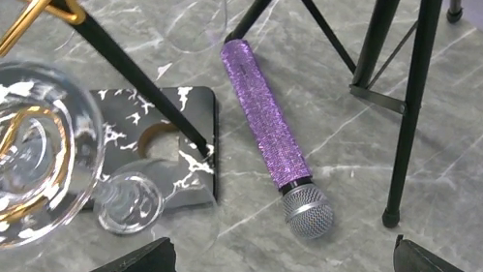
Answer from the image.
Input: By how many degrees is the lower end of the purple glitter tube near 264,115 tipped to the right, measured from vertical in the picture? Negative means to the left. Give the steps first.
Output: Ends: lower 295,184; upper 230,41
Result: 25
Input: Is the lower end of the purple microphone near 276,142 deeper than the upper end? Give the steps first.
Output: Ends: lower 317,237; upper 232,40
Axis, upper to lower (right, down, forward): x=0.33, y=0.83, z=-0.45
Result: no
